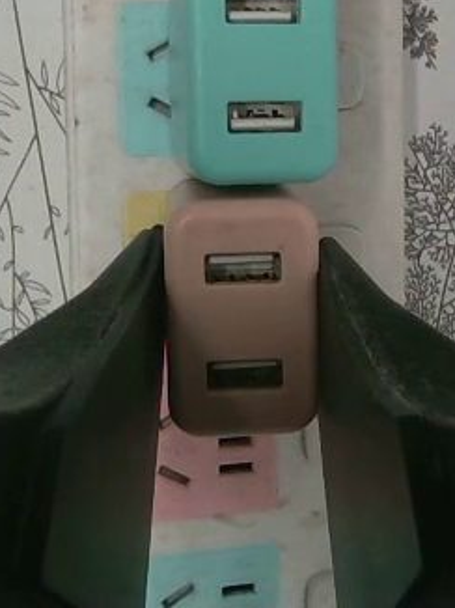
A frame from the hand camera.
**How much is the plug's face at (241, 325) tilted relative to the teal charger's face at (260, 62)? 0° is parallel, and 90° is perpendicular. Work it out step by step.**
Normal (right, down, forward): x=0.03, y=0.24, z=-0.97
Other normal: x=0.11, y=0.22, z=-0.97
Result: 5°.

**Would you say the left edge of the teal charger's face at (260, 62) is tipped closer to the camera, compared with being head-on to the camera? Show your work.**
Normal (right, down, forward): x=0.11, y=0.22, z=-0.97
Result: Yes.

